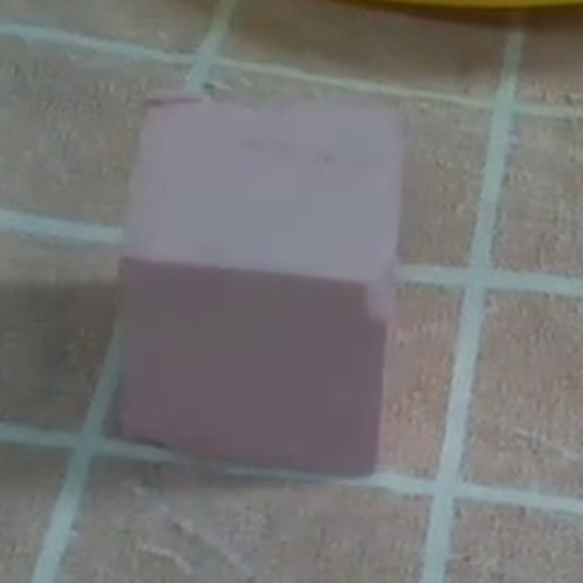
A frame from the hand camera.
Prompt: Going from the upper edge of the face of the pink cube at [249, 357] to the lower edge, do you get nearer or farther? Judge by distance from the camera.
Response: farther

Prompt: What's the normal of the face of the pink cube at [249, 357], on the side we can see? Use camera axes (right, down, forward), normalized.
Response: x=-0.14, y=0.67, z=-0.73

